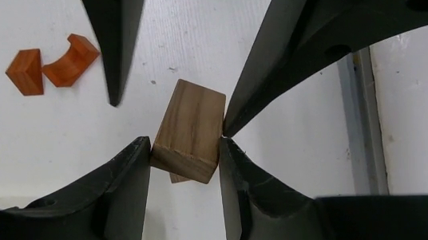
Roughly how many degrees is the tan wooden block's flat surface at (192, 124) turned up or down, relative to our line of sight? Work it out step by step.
Normal (right, down, forward): [0.30, -0.73, -0.62]
Result: Up by 48°

